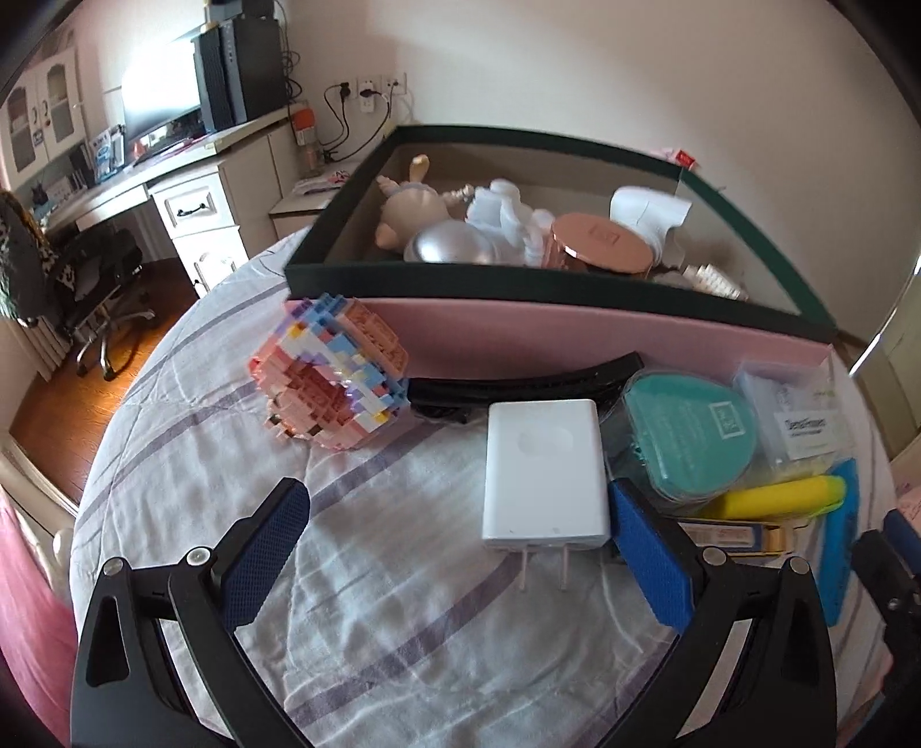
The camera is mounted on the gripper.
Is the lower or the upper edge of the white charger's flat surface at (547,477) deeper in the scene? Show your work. Normal (right, down, forward): x=-0.13, y=-0.58, z=-0.81
Result: the upper edge
